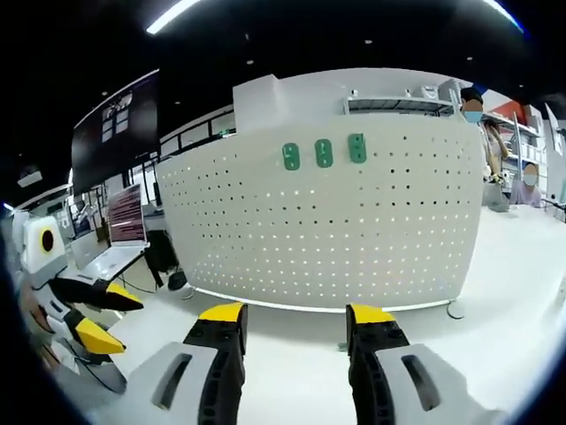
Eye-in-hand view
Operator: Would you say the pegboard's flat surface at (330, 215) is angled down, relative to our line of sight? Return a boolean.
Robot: true
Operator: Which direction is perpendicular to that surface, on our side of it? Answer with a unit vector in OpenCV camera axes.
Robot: (-0.32, 0.28, -0.91)
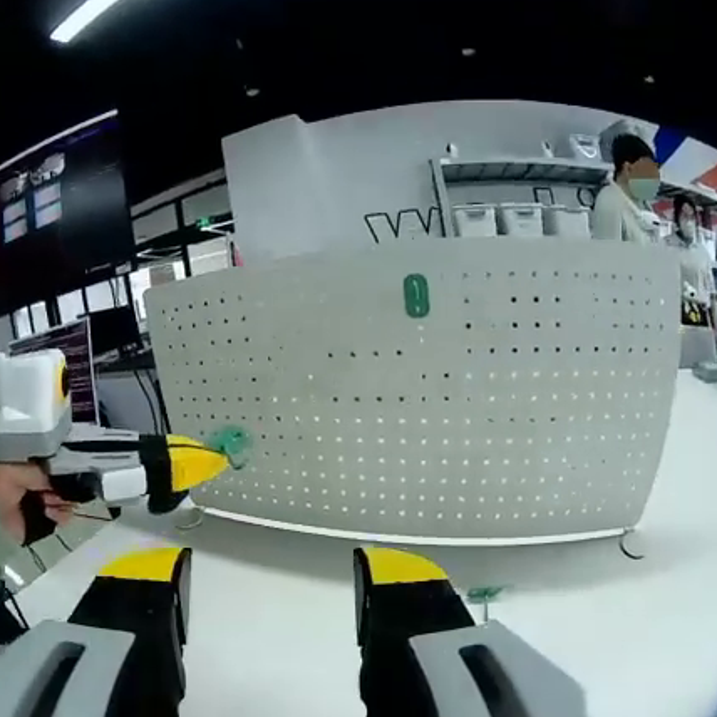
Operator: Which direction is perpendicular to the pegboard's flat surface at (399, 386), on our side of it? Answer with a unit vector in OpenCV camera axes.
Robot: (-0.20, 0.23, -0.95)
